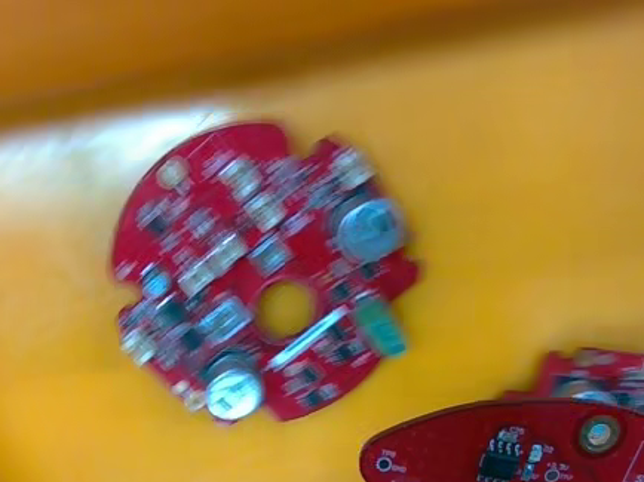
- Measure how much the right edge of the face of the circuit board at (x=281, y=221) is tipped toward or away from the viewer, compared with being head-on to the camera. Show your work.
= Normal (right, down, forward): (0.17, 0.18, -0.97)
Result: Away by 6°.
